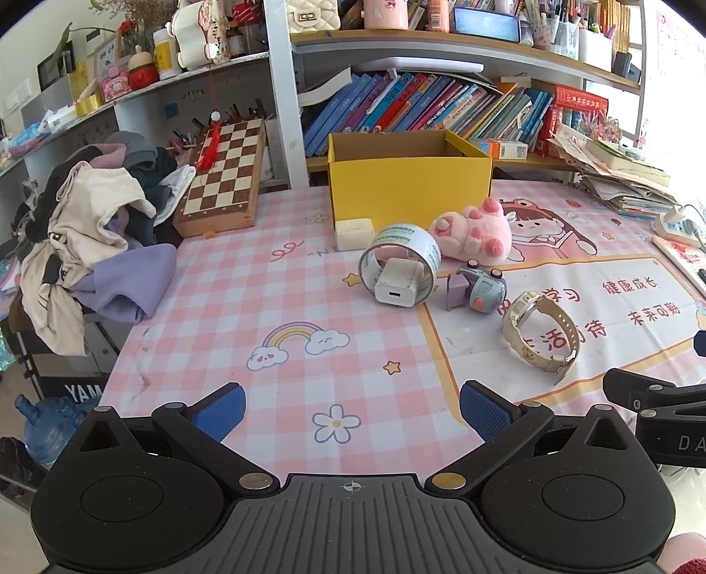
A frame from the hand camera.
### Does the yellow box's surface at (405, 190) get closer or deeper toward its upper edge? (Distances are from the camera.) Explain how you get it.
Normal (right, down, forward): x=0.09, y=0.63, z=-0.77
Result: Closer.

